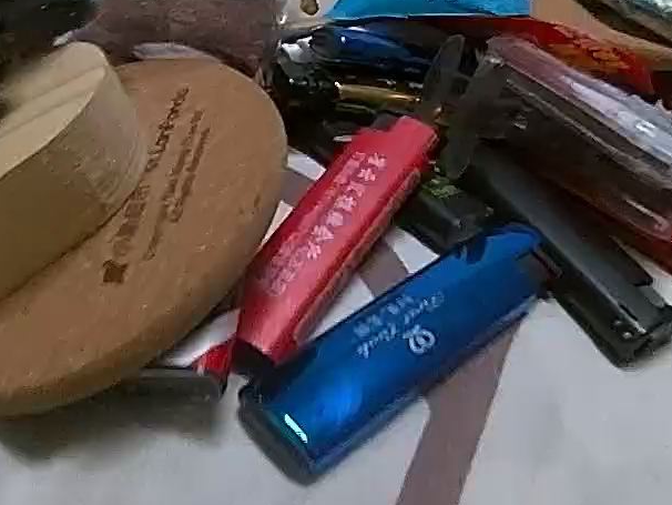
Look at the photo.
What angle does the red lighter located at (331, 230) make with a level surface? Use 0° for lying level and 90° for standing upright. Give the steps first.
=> Ends: upper (415, 114); lower (249, 349)
Axis, lower to upper (right, down, forward): x=0.46, y=-0.69, z=0.56
Up: x=0.10, y=-0.73, z=-0.67
Result: 10°
